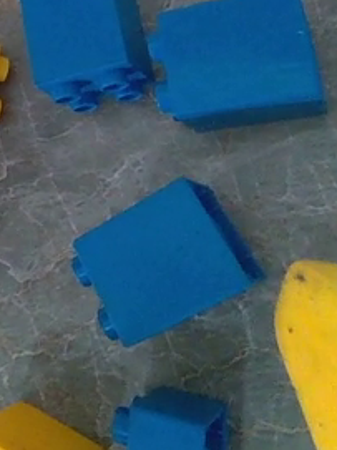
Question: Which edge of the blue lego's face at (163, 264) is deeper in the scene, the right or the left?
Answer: Left

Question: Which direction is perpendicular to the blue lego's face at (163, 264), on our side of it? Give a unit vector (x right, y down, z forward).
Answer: (-0.24, -0.03, -0.97)

